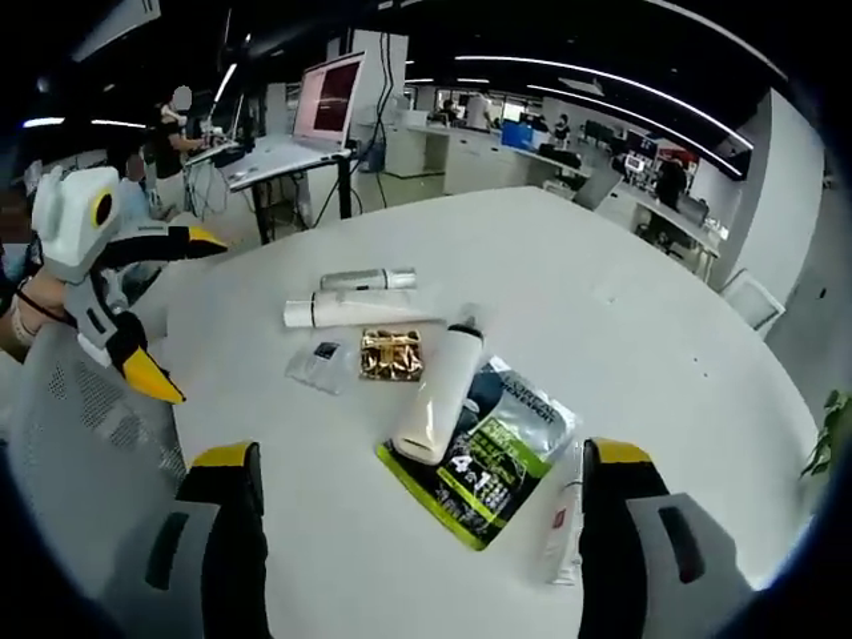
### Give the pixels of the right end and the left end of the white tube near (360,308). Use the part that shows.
(438,305) and (283,312)

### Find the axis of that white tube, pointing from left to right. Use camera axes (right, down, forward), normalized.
[0.94, -0.05, 0.33]

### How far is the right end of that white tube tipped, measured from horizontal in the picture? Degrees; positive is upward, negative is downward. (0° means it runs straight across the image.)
3

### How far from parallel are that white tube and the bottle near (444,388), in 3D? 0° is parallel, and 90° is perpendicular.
53°

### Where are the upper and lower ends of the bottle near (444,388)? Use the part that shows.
(473,316) and (413,459)

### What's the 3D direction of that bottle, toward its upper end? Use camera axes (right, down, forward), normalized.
[0.36, -0.62, 0.70]

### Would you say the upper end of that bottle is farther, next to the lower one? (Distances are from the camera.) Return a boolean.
true

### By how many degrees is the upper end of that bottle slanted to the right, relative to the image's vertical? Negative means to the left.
23

